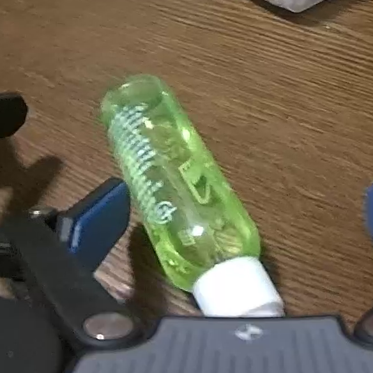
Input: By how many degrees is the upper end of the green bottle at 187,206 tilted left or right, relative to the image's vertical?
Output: 27° left
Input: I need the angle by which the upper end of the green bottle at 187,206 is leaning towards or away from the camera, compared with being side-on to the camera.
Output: 35° away from the camera
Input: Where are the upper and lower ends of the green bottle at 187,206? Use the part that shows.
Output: 126,80 and 255,329
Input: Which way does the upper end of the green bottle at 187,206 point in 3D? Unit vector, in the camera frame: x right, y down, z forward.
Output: x=-0.38, y=-0.74, z=0.56
